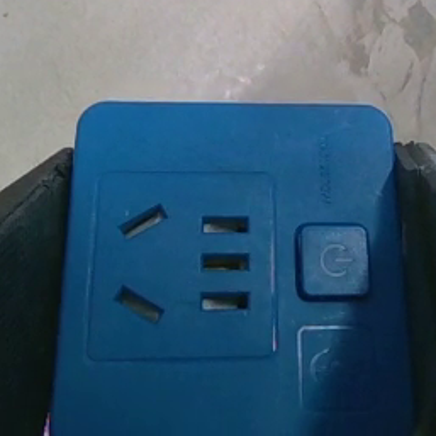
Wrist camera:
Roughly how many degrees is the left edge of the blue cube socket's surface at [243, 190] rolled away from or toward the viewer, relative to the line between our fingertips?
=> 6° toward
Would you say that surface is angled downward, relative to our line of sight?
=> no
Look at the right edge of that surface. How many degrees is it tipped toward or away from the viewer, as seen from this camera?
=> 4° away
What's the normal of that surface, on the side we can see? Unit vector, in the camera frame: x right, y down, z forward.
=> x=0.03, y=-0.22, z=-0.98
